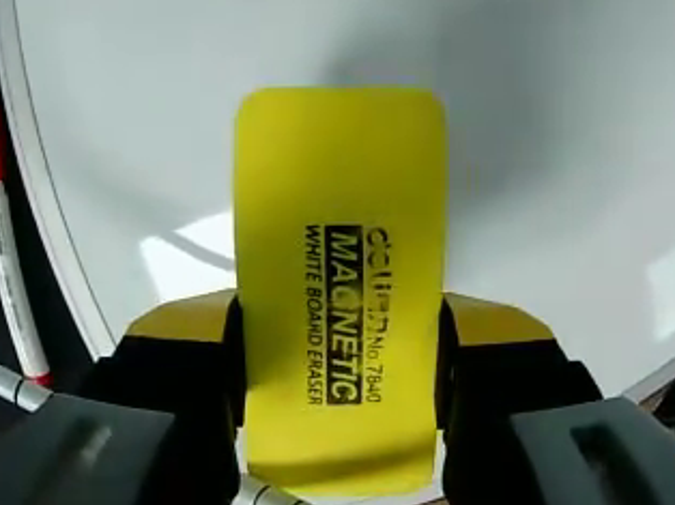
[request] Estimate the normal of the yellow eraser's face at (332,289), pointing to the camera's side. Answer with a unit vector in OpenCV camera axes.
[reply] x=0.03, y=0.18, z=-0.98
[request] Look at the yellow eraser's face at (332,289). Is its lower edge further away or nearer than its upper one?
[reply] further away
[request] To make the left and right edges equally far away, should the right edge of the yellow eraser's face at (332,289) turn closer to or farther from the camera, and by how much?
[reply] turn it closer to the camera by 1°
